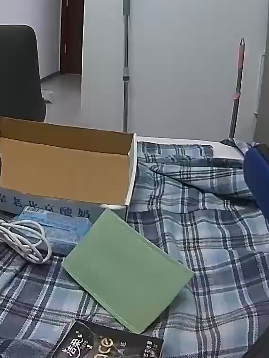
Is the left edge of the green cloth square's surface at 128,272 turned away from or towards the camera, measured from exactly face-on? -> Away from the camera
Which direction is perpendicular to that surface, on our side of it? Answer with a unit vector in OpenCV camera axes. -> x=-0.40, y=-0.27, z=-0.87
